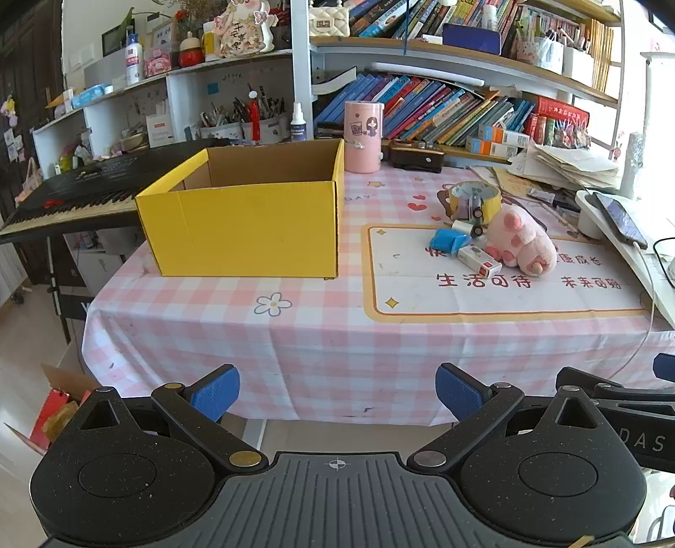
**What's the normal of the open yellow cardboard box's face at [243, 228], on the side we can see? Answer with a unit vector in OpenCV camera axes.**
[-0.04, 0.60, -0.80]

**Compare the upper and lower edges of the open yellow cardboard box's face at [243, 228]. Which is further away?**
Lower.

